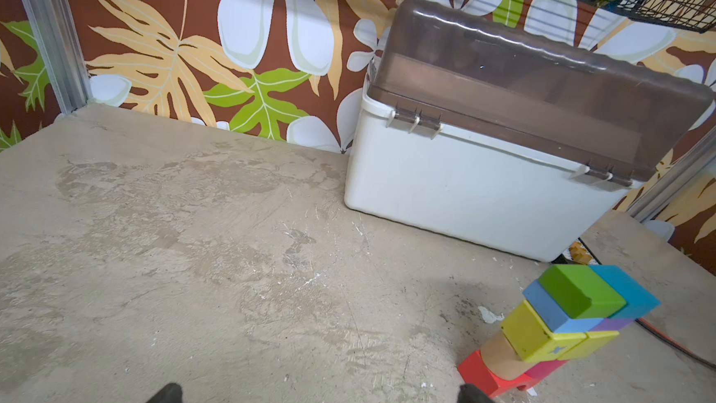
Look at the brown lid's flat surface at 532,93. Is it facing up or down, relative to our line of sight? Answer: down
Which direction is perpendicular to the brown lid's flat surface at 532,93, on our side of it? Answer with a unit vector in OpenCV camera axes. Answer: (-0.03, 0.46, -0.89)
